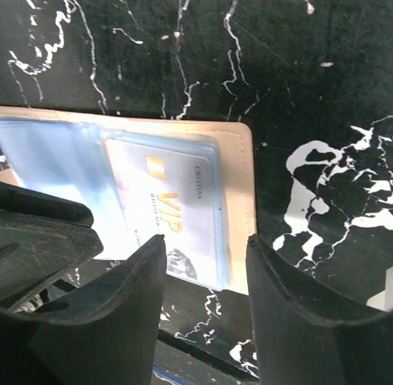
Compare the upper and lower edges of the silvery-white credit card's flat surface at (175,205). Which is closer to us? Upper
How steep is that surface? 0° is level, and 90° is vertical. 2 degrees
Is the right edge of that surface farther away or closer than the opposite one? Closer
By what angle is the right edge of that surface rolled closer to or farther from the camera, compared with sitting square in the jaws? 24 degrees closer
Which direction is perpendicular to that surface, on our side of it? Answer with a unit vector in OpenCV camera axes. [-0.43, 0.57, -0.70]
